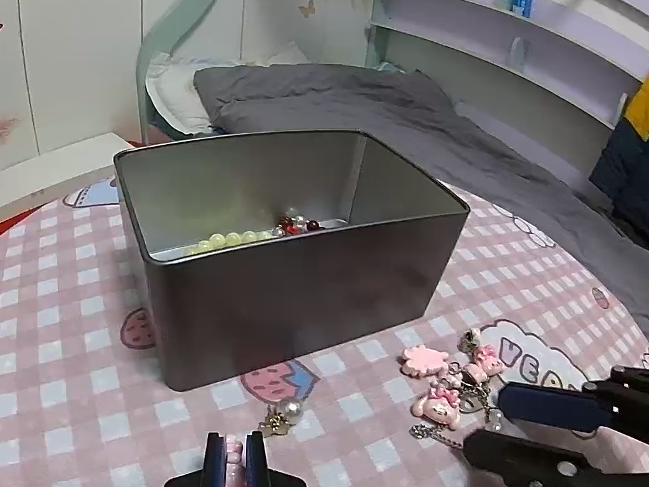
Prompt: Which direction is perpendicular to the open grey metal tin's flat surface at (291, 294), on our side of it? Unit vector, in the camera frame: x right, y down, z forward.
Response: (0.50, 0.57, -0.65)

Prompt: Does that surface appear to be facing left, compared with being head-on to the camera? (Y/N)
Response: N

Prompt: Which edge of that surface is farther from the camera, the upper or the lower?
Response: lower

